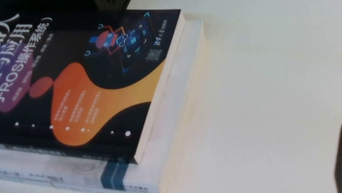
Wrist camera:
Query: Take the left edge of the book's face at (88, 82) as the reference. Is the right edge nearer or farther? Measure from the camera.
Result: nearer
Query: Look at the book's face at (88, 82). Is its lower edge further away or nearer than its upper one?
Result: nearer
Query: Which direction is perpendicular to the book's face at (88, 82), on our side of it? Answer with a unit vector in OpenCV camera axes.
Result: x=-0.23, y=-0.54, z=-0.81
